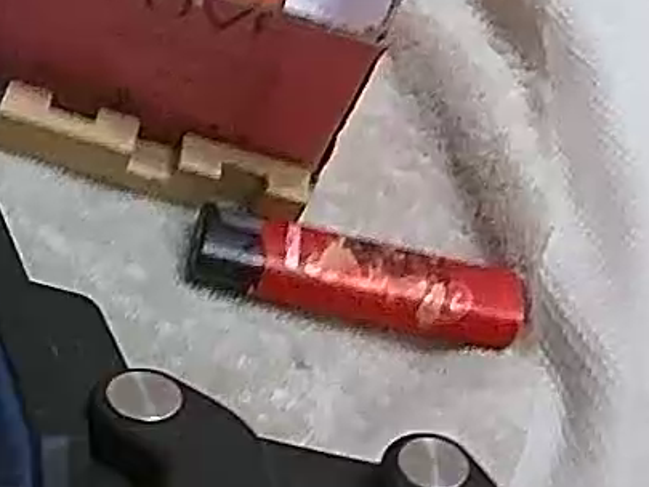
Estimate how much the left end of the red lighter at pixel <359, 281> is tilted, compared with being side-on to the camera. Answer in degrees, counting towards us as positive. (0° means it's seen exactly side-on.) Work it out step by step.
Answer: Ends: left <191, 239>; right <526, 318>
Axis, right to left (right, down, forward): (-0.94, -0.25, -0.23)
Result: 17
